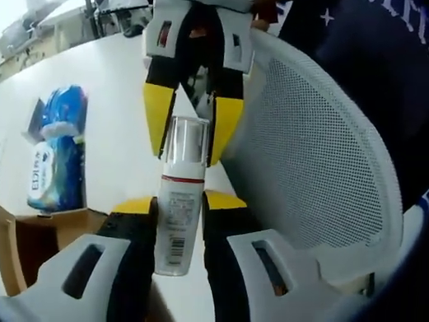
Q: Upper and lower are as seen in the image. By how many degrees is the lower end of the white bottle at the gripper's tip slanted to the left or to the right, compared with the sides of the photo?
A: to the left by 8°
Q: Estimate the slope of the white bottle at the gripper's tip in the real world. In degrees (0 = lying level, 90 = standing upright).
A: 26°
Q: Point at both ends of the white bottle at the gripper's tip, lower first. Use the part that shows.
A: x=169, y=276 and x=190, y=117
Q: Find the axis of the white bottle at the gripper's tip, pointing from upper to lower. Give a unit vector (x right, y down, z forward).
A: [-0.09, 1.00, 0.00]
